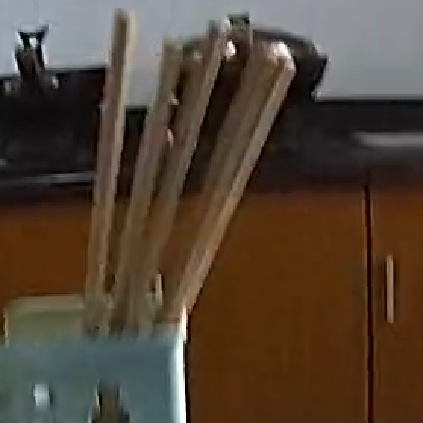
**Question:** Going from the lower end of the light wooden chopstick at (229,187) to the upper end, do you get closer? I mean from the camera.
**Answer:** Yes

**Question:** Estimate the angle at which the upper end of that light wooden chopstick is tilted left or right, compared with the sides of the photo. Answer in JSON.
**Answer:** {"direction": "right", "degrees": 23}

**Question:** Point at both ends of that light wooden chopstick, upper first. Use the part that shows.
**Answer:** (288,46) and (170,329)

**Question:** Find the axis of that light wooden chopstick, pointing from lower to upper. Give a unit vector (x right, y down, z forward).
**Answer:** [0.34, -0.84, -0.42]

